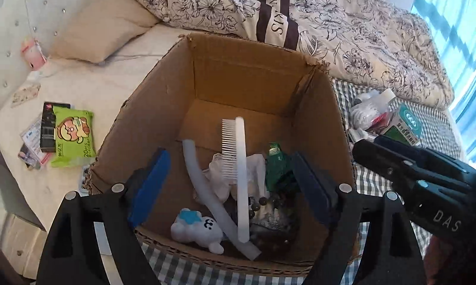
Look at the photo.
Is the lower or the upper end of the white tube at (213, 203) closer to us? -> Lower.
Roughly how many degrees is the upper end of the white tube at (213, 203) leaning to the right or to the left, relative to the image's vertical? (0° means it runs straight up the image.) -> 31° left.
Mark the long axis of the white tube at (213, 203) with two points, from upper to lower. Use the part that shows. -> (179, 141) and (251, 261)
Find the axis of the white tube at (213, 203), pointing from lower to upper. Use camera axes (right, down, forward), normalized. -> (-0.53, -0.70, 0.48)
